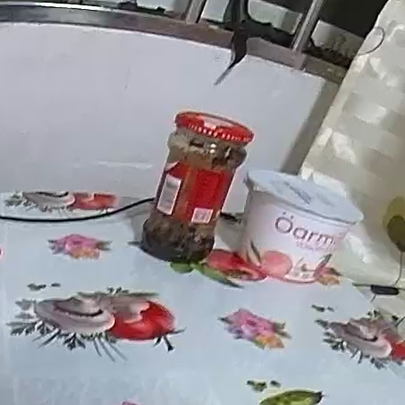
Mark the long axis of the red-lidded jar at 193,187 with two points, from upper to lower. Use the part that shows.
217,115 and 170,261

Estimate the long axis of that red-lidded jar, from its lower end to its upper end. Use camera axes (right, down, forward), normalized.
[0.27, -0.92, -0.29]

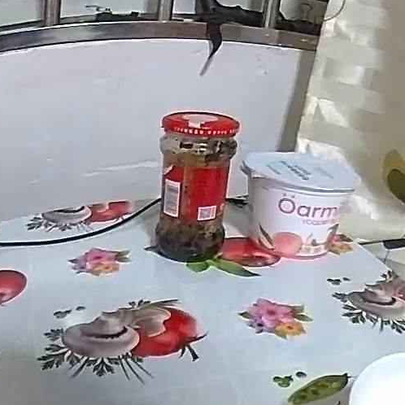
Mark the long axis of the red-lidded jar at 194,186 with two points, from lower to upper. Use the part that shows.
187,261 and 202,111

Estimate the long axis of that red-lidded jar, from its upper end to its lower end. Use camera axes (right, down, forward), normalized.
[-0.09, 0.92, 0.37]

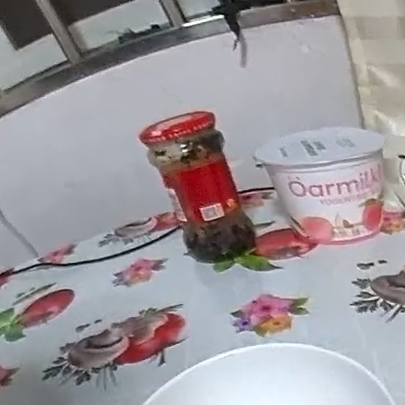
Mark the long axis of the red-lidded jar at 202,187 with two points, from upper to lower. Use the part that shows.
178,115 and 224,260

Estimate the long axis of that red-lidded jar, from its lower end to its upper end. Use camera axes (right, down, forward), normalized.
[-0.25, -0.91, -0.32]

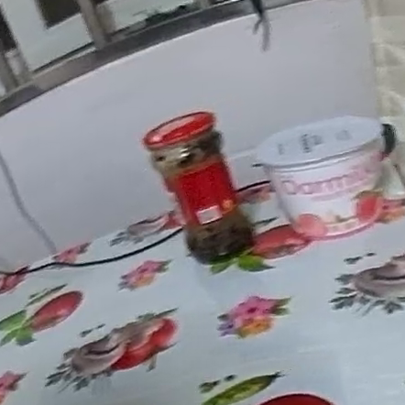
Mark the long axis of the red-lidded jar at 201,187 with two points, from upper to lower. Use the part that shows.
175,117 and 227,258

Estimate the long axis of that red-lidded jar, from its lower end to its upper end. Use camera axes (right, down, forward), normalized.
[-0.33, -0.88, -0.35]

